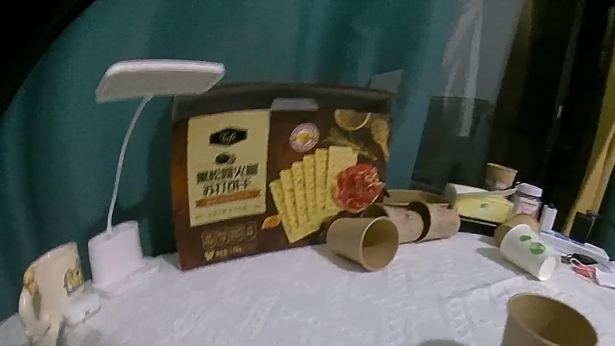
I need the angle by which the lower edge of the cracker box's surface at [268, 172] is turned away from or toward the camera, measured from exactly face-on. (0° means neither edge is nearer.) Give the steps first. Normal (right, down, forward): (0.31, 0.12, -0.94)
Result: 6° away from the camera
